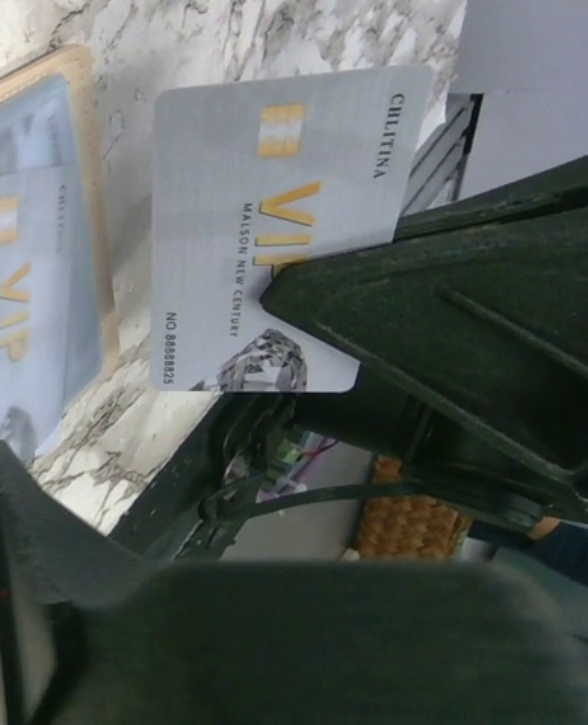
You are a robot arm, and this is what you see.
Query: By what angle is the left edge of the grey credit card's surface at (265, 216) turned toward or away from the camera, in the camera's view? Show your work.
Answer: Normal (right, down, forward): (0.11, 0.56, -0.82)
Result: 6 deg toward.
